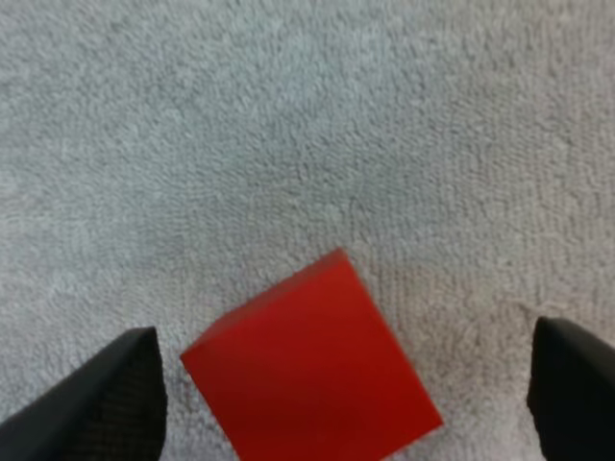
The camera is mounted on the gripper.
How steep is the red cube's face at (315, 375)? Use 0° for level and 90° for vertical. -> 1°
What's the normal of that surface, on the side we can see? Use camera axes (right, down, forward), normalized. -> x=-0.01, y=0.00, z=-1.00
